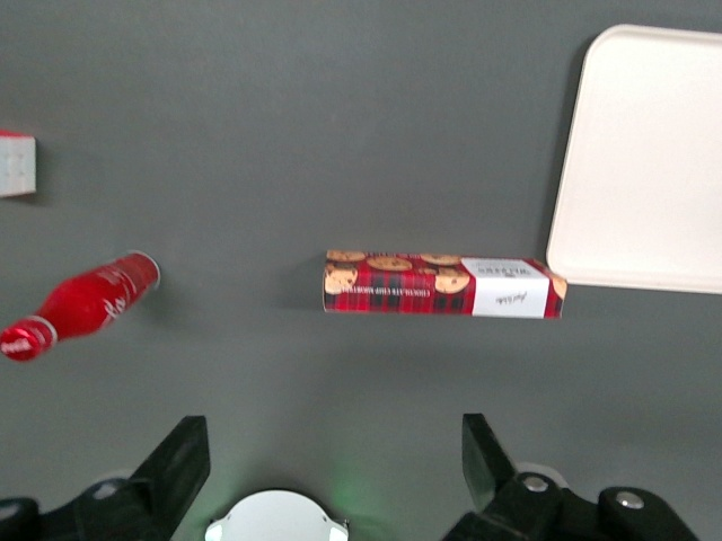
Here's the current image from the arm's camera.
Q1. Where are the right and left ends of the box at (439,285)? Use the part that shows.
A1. (565,293) and (324,278)

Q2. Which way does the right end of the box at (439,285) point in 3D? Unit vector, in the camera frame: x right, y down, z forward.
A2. (0.99, 0.06, 0.09)

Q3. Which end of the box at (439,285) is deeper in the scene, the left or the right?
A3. The right end

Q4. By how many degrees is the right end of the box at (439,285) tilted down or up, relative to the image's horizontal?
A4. Down by 3 degrees

